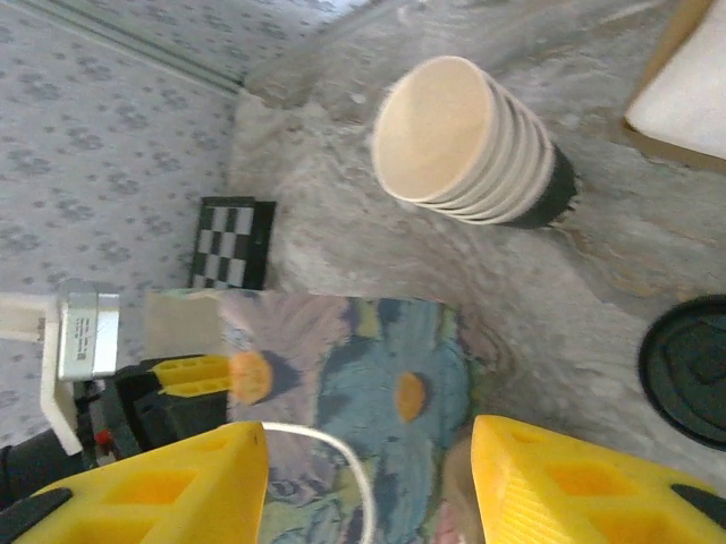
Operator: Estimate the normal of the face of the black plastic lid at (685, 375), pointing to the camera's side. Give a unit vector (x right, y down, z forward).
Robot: [-0.66, -0.01, -0.75]
